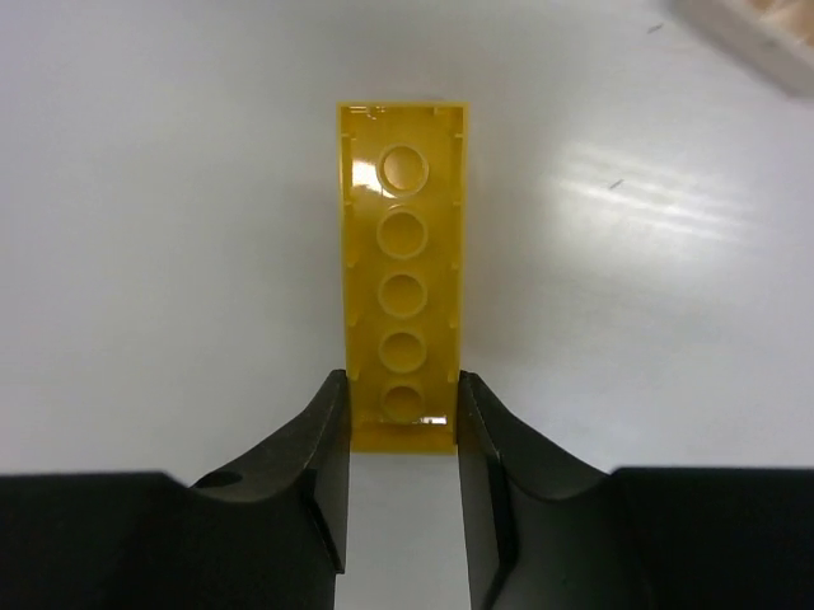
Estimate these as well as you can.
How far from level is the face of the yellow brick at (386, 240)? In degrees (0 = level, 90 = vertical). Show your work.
Normal (right, down, forward): (-0.03, 0.27, -0.96)
Up: (-0.17, 0.30, -0.94)
Result: 8°
